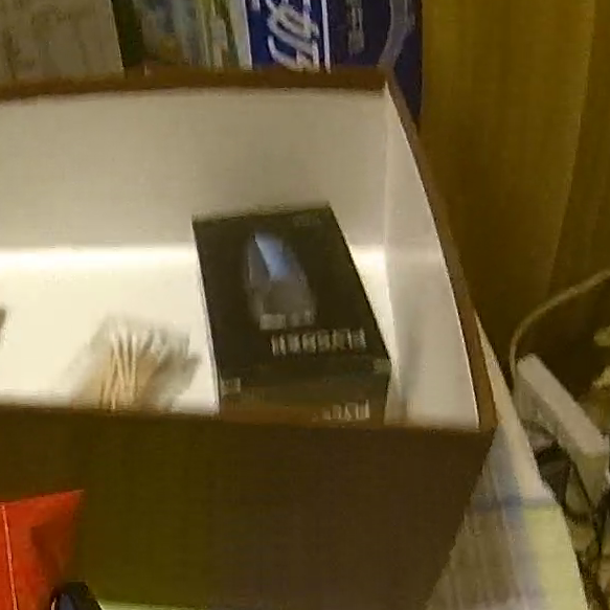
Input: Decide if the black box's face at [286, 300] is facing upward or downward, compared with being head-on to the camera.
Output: Upward
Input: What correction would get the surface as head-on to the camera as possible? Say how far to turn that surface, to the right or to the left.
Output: Turn it 1 deg to the right
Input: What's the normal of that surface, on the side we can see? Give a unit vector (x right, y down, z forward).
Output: (0.00, -0.76, -0.65)
